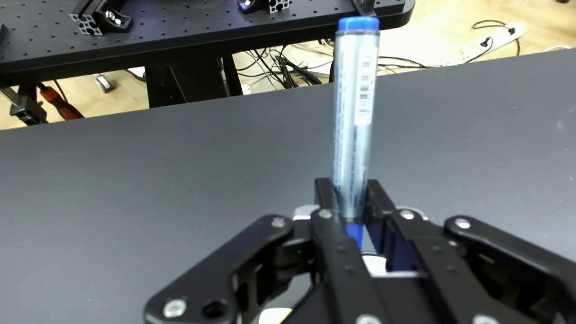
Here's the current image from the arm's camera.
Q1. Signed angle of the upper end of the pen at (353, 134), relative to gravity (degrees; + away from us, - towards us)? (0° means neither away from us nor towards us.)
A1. 39

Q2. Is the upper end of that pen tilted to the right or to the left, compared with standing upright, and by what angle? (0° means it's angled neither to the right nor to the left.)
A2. Left by 13 degrees.

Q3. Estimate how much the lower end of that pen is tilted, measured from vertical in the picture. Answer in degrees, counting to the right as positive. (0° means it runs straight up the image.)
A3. -2

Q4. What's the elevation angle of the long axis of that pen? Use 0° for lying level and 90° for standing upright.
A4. 50 degrees.

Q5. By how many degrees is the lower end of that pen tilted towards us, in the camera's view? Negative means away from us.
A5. -15

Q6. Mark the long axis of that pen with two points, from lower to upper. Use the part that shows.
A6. (349, 245) and (357, 16)

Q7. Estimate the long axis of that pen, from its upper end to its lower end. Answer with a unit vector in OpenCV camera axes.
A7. [0.03, 0.95, 0.32]

